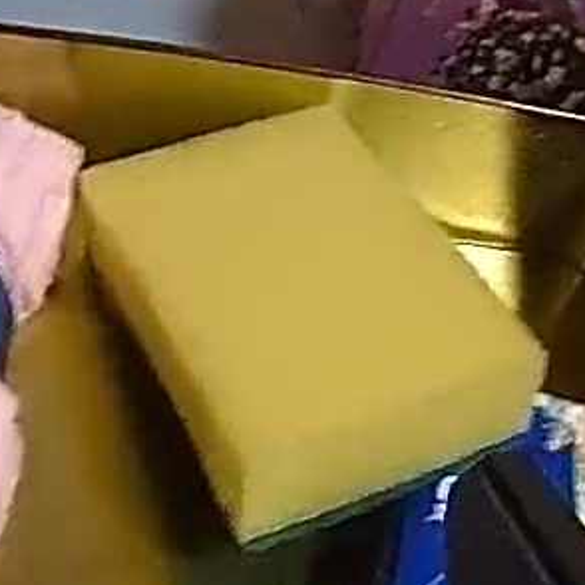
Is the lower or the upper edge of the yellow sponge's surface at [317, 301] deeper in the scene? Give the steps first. Normal (right, down, forward): [0.07, -0.60, -0.80]
Result: upper
